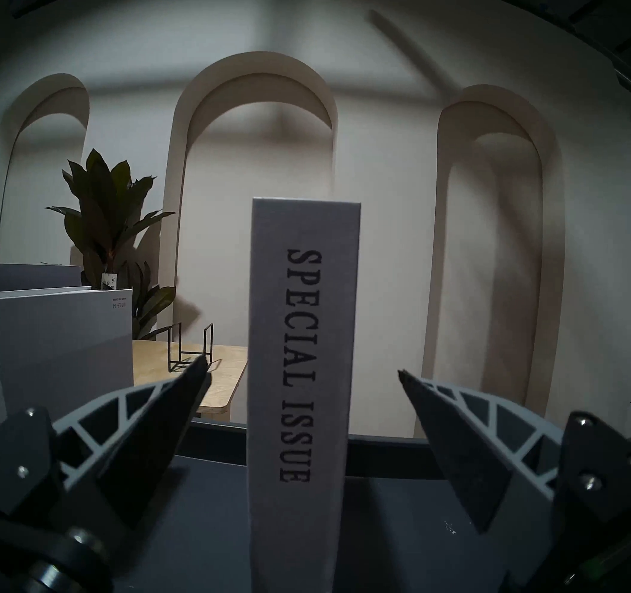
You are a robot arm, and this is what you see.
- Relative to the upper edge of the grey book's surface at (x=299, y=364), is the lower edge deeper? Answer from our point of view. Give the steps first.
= Normal (right, down, forward): (0.02, 0.09, -1.00)
Result: Yes
